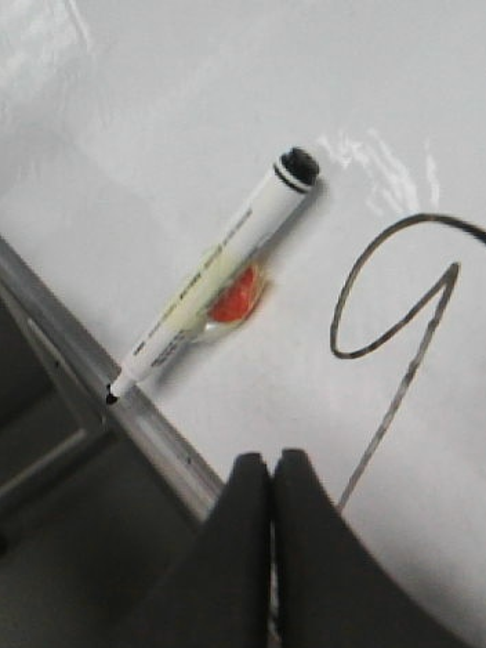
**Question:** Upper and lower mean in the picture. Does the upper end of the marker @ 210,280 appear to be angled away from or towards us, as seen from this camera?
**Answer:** towards

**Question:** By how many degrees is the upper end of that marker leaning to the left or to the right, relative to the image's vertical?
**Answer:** right by 39 degrees

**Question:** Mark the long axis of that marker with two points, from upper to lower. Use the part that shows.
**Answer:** 310,155 and 110,404

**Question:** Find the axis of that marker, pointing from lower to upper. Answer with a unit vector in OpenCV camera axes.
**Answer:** (0.58, -0.67, -0.45)

